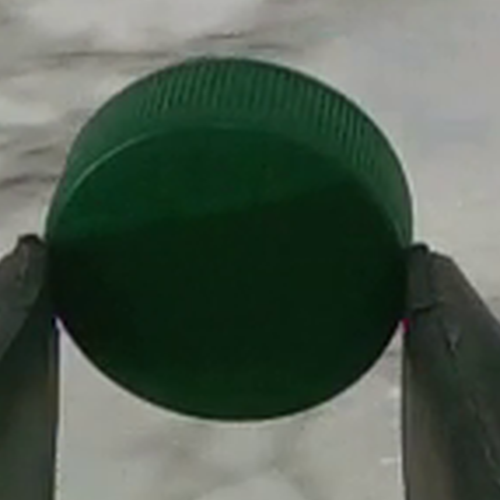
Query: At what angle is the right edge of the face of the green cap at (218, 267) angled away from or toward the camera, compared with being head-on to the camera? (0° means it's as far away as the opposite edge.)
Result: toward the camera by 6 deg
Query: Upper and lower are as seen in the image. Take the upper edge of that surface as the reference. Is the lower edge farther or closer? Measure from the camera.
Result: farther
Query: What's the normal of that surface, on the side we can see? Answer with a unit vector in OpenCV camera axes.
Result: x=-0.07, y=0.48, z=-0.88
